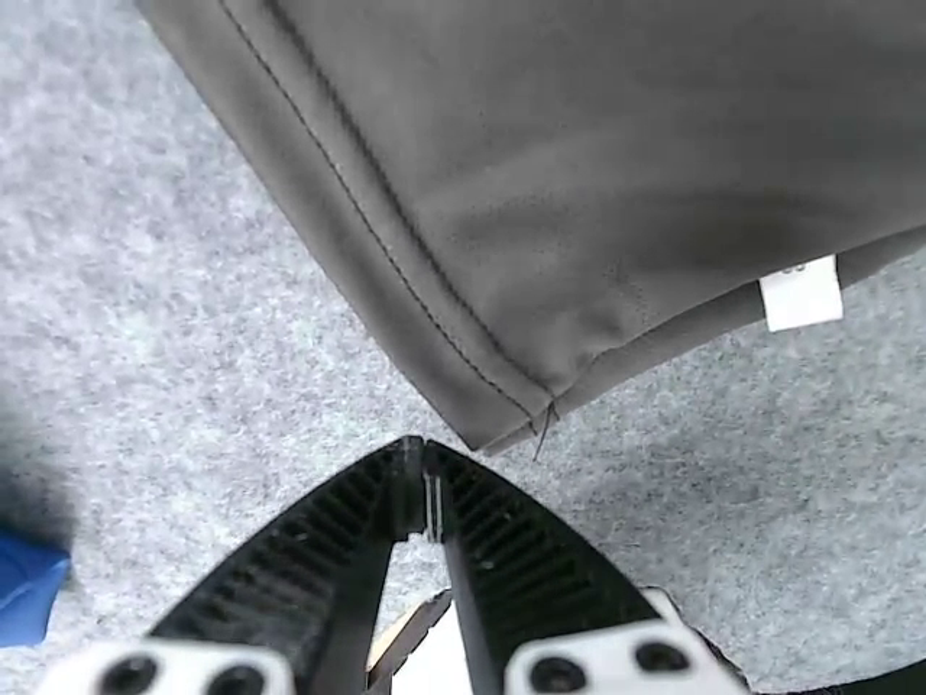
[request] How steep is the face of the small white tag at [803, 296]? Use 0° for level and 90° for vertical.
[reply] 2°
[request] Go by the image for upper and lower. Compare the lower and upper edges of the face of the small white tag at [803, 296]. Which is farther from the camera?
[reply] Lower
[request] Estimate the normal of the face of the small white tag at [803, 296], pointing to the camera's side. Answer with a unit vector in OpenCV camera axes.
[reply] x=0.02, y=0.53, z=-0.85
